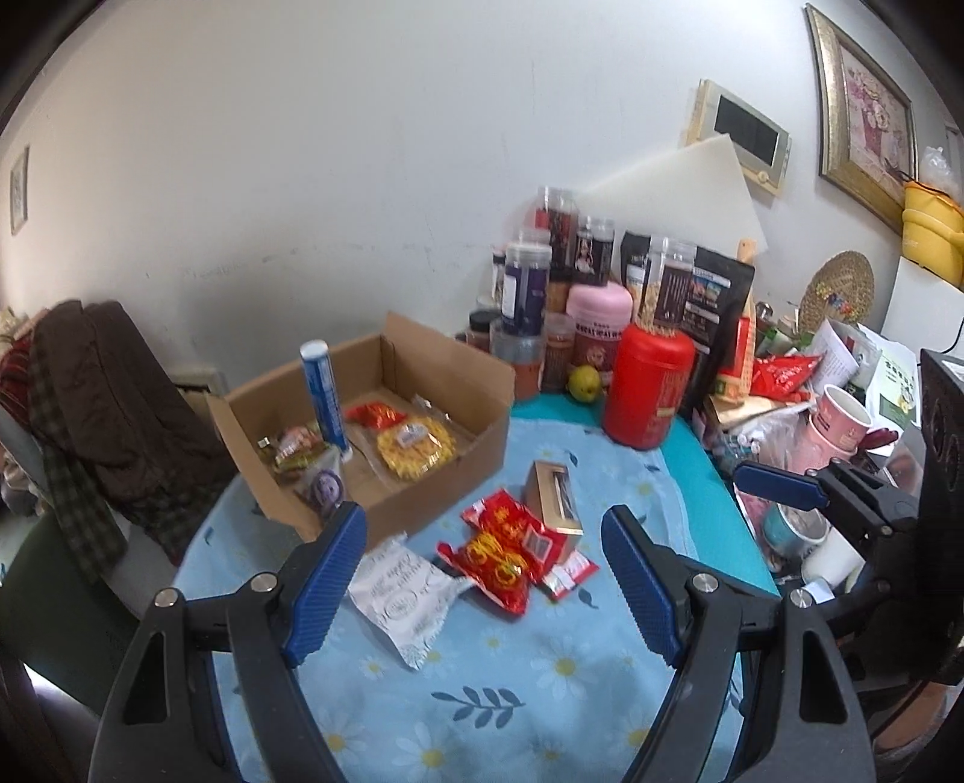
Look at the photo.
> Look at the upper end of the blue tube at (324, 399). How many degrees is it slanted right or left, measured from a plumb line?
Left by 2 deg
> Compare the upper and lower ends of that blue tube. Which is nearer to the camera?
Upper
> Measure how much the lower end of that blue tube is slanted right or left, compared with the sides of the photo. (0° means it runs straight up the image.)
Right by 14 deg
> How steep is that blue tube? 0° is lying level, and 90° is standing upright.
88 deg
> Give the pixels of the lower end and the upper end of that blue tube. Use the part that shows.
(340, 457) and (311, 340)
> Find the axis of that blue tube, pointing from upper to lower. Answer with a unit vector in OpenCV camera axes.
(-0.03, 0.83, 0.56)
